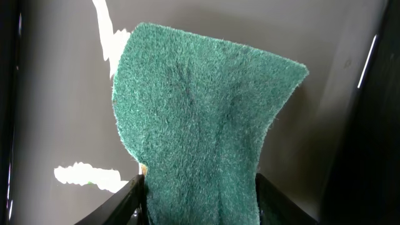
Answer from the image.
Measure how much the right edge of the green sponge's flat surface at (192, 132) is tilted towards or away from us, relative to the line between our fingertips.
0 degrees
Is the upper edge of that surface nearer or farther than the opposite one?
nearer
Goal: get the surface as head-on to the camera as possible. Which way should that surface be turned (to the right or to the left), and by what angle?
turn it right by 2 degrees
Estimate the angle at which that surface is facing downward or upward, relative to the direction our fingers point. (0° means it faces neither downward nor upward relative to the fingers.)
up by 20 degrees
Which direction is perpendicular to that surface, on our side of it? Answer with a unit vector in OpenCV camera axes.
(0.00, 0.11, -0.99)
